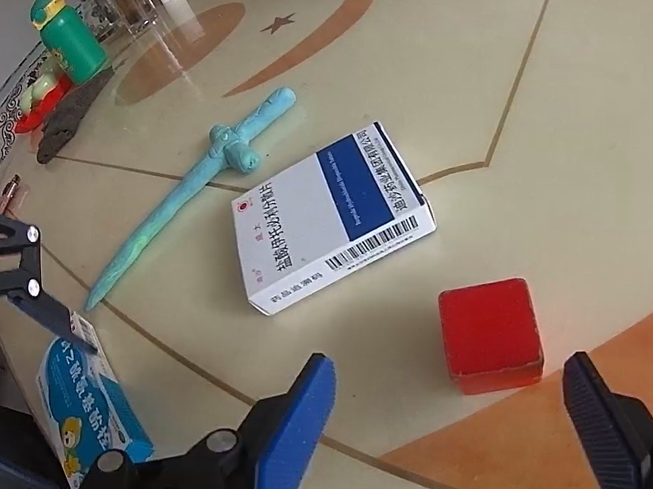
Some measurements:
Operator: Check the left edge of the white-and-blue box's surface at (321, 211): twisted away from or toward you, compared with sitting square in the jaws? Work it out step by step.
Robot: Normal (right, down, forward): (-0.41, -0.49, -0.77)
Line between the fingertips: (0.96, 0.00, -0.29)
Result: away
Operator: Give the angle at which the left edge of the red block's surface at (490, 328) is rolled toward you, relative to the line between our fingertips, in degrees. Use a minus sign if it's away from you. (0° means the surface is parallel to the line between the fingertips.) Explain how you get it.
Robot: Normal (right, down, forward): (-0.42, -0.50, -0.76)
Line between the fingertips: (0.96, 0.00, -0.29)
Result: -10
